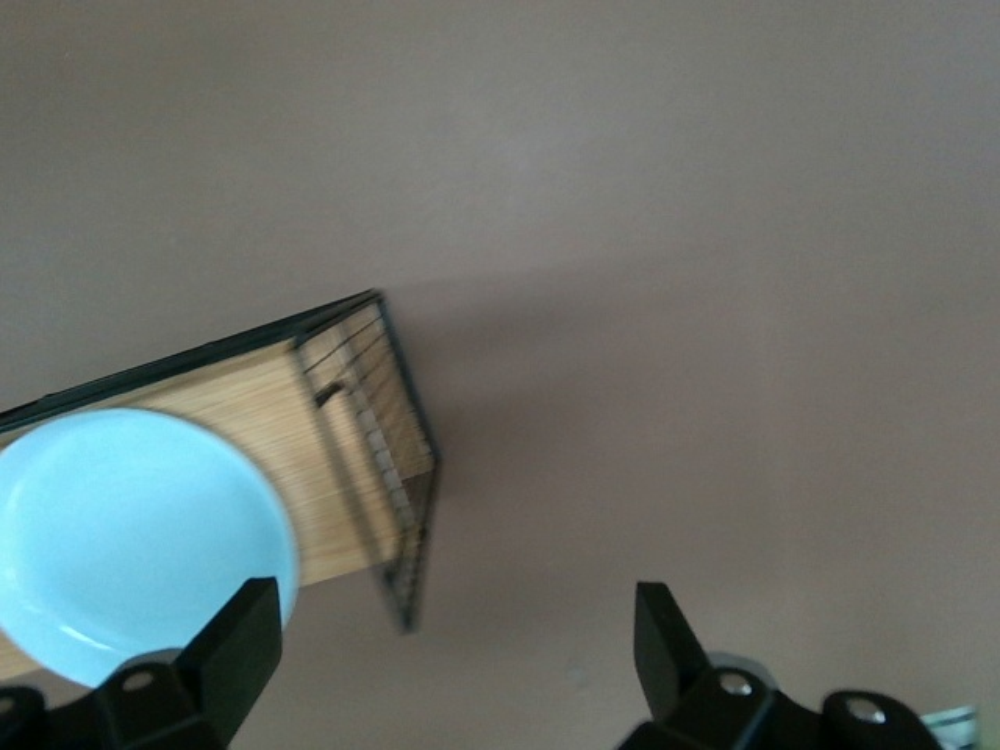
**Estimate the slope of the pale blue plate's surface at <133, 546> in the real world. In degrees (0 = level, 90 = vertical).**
4°

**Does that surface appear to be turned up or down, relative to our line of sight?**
Down

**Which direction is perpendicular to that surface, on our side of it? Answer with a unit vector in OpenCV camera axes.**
x=0.09, y=0.19, z=-0.98

